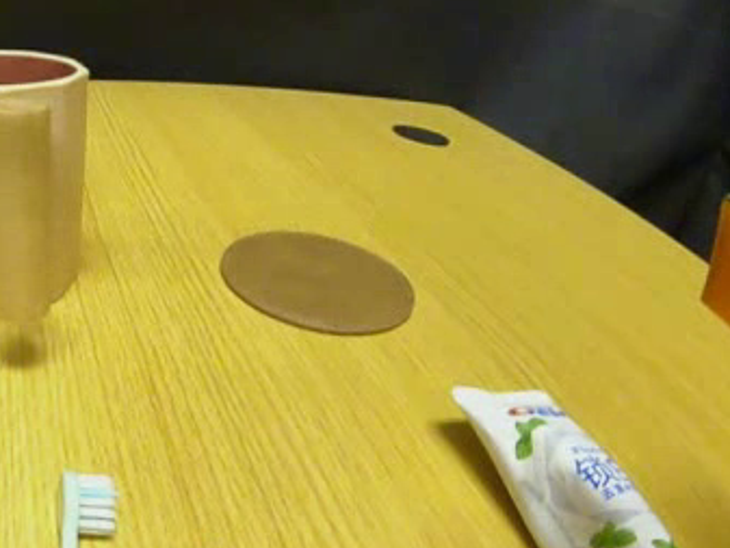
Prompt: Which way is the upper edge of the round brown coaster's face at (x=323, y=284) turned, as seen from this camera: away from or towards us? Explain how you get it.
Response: Normal (right, down, forward): x=0.27, y=-0.84, z=-0.48
Result: away

